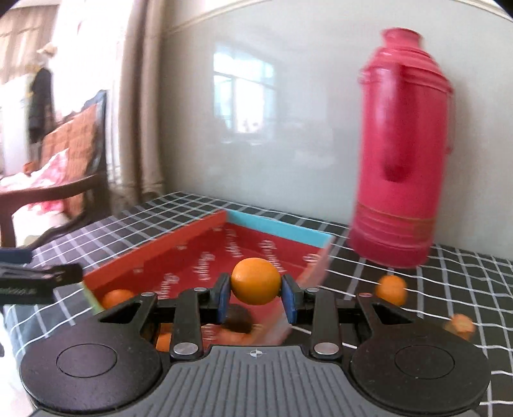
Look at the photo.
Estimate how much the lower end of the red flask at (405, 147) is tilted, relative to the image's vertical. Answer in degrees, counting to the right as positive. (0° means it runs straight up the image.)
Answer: -4
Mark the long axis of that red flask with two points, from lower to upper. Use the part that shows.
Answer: (385, 265) and (400, 28)
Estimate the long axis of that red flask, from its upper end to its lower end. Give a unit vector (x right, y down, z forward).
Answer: x=0.04, y=0.93, z=0.36
